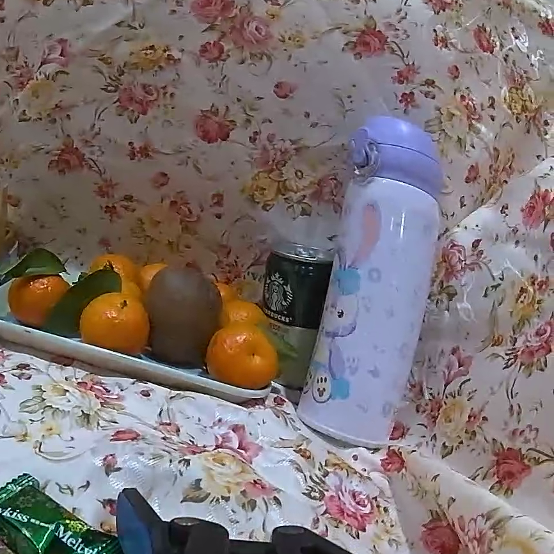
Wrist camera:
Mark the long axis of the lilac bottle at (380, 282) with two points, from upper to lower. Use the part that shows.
(401, 119) and (335, 440)
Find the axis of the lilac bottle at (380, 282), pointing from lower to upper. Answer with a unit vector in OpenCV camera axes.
[0.24, -0.97, 0.05]
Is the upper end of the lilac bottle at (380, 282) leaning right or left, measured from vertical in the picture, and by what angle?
right by 12 degrees
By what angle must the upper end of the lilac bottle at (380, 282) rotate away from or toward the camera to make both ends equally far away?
turn it toward the camera by 6 degrees
